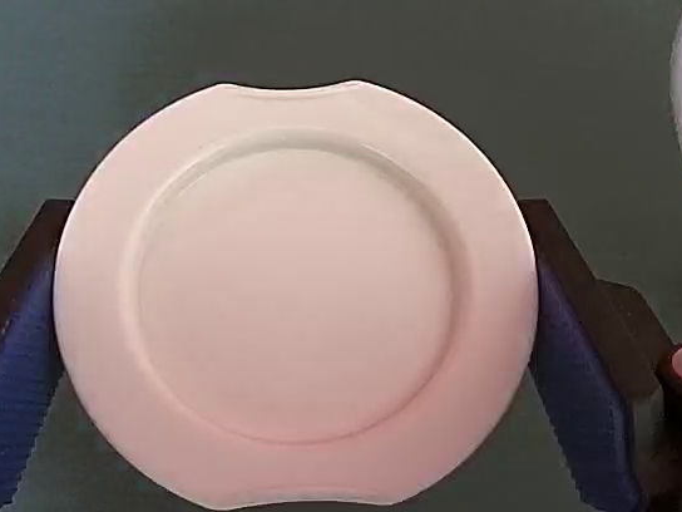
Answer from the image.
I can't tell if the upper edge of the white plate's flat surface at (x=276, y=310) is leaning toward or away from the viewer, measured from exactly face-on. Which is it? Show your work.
Normal (right, down, forward): (0.09, -0.22, -0.97)
Result: Away.

